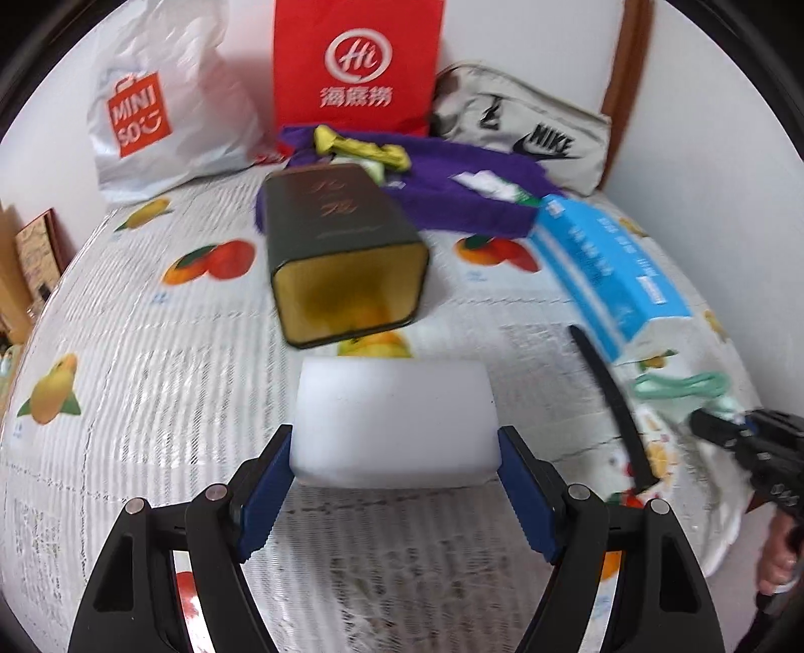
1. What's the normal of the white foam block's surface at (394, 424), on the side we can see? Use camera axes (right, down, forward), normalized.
(0.07, -0.63, -0.78)
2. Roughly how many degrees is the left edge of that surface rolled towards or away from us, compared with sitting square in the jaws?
towards us by 3°
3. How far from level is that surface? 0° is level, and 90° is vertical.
4°
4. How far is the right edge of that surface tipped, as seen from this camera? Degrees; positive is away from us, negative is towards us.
3
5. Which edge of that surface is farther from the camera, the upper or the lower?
the upper edge
